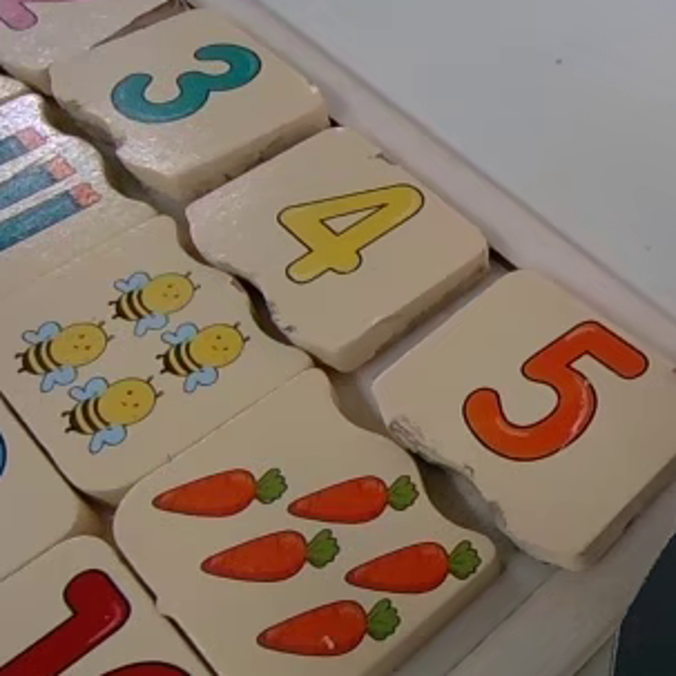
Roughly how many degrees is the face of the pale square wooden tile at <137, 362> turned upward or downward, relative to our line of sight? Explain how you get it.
Normal (right, down, forward): x=-0.26, y=-0.59, z=-0.76
Result: 38° up

